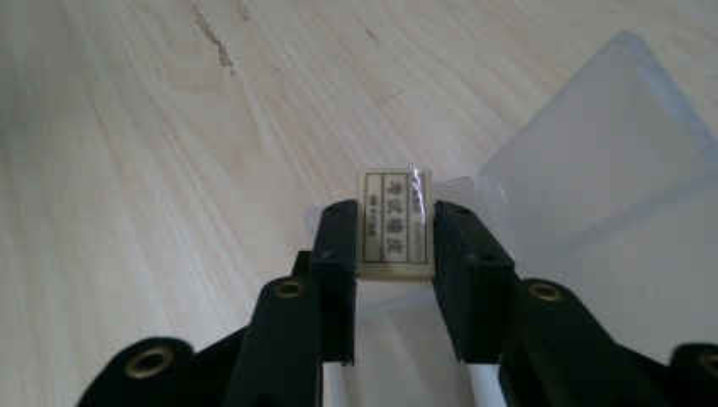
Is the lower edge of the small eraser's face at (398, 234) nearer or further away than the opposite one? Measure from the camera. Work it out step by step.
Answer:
Normal (right, down, forward): [-0.03, -0.28, -0.96]
Result: Nearer
